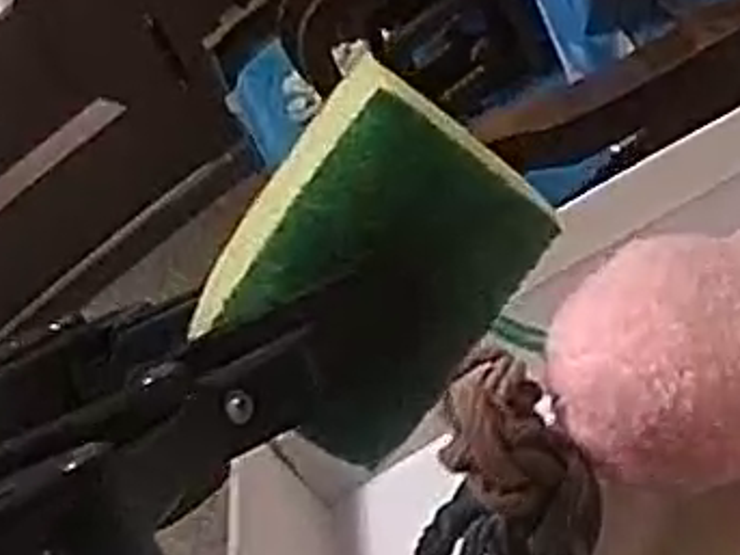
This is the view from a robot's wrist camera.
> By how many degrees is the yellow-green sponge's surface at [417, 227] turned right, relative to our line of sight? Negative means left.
4
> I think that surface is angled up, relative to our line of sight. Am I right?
No
